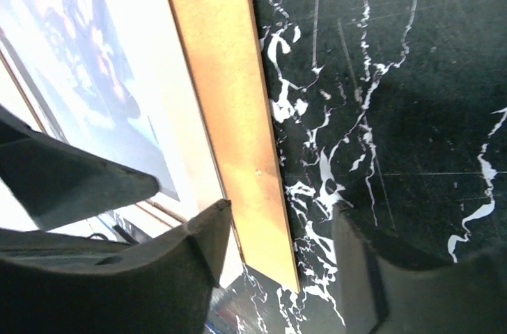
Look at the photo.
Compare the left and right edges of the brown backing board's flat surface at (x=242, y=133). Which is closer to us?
the right edge

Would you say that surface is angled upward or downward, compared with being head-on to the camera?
downward

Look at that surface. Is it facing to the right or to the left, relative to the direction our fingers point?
to the left

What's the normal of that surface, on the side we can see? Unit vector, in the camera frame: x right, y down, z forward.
[-0.69, 0.44, -0.58]

